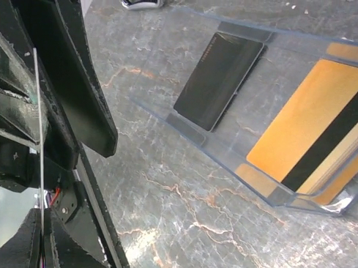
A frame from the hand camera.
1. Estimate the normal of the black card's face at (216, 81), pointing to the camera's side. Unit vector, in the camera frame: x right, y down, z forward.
(-0.69, -0.23, -0.69)
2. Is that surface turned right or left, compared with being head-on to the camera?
Left.
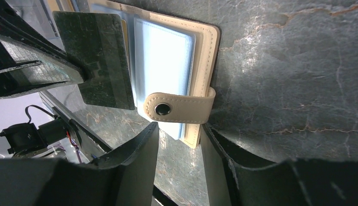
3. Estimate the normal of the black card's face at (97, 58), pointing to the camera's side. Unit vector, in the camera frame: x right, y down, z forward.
(-0.15, 0.55, -0.82)
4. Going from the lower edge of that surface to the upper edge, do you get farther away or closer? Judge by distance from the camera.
Closer.
